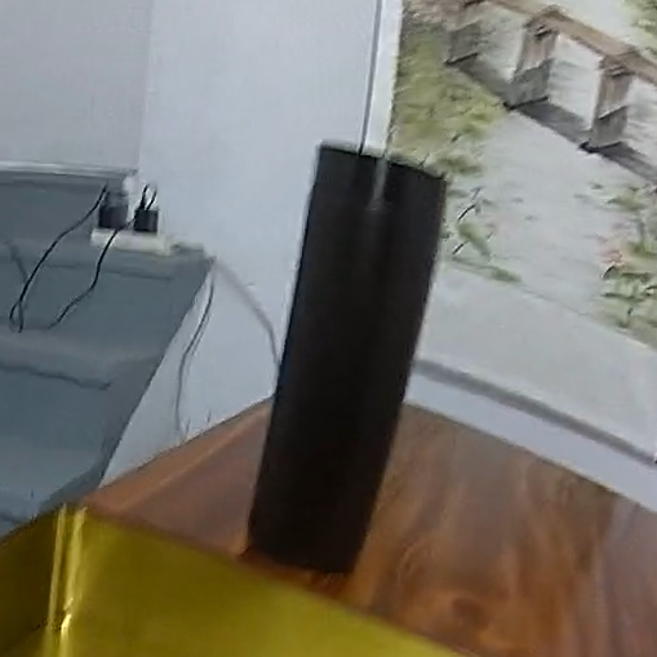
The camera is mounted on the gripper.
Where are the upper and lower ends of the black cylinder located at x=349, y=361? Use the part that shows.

x=389, y=156 and x=296, y=567

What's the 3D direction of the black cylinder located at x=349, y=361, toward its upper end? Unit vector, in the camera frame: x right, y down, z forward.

[0.23, -0.97, -0.11]

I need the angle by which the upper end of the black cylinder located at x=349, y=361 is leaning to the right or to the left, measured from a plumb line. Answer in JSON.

{"direction": "none", "degrees": 0}

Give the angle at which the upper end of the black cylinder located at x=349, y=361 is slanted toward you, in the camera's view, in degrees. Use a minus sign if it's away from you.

9

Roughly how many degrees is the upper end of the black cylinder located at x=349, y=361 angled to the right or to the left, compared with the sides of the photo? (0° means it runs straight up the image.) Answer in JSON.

{"direction": "right", "degrees": 13}

